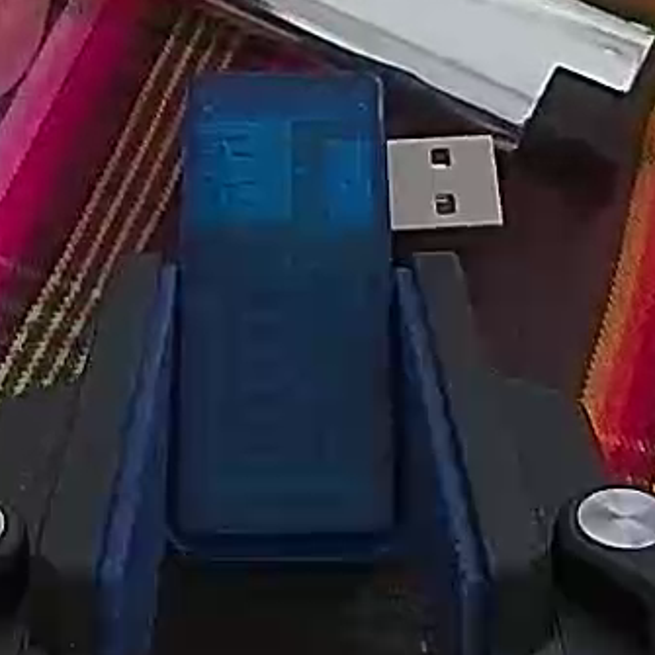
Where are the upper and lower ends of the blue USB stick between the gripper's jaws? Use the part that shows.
(287,73) and (284,562)
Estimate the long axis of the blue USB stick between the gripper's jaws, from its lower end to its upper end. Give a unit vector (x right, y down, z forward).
(-0.01, -0.94, 0.35)
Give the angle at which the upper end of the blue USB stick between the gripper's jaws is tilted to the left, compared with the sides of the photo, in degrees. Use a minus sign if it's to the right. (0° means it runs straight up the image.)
0
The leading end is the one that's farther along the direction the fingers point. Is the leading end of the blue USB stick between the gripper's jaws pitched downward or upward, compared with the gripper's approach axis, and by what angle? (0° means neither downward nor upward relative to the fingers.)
upward by 39 deg
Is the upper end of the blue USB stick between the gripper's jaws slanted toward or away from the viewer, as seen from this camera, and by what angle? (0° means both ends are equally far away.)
away from the viewer by 22 deg
